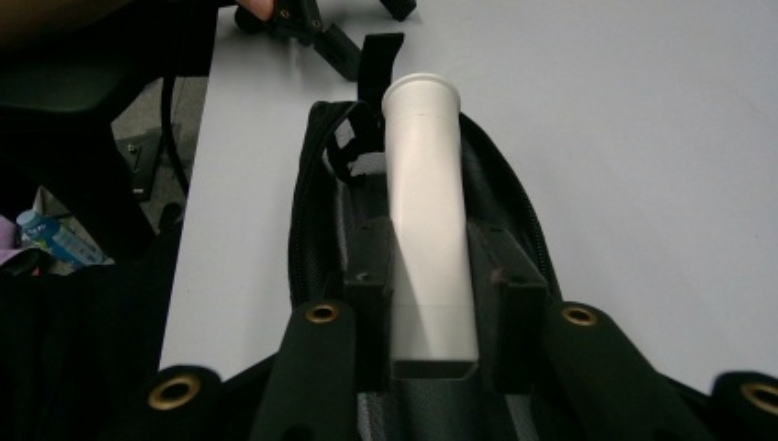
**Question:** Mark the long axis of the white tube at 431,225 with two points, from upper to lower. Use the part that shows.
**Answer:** 424,73 and 437,378

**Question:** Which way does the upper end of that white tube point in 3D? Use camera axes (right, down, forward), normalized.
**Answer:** [0.02, -0.84, 0.55]

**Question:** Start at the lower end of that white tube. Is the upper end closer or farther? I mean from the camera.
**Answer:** farther

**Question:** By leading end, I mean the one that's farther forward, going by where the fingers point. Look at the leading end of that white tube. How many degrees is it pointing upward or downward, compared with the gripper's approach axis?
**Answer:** 40° upward

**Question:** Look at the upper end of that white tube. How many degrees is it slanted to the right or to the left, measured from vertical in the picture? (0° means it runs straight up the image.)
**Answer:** 2° to the left

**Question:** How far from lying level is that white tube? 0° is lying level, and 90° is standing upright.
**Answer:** 3°

